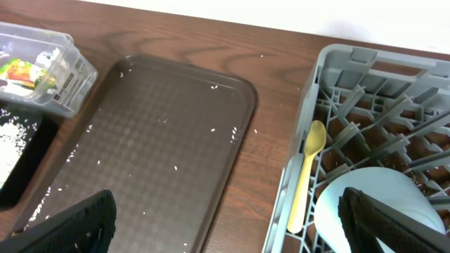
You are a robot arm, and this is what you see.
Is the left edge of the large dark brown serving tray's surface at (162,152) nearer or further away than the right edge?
Further away
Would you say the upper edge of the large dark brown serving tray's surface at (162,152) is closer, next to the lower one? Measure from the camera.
No
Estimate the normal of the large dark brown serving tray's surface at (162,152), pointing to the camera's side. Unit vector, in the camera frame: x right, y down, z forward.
(-0.13, -0.37, -0.92)
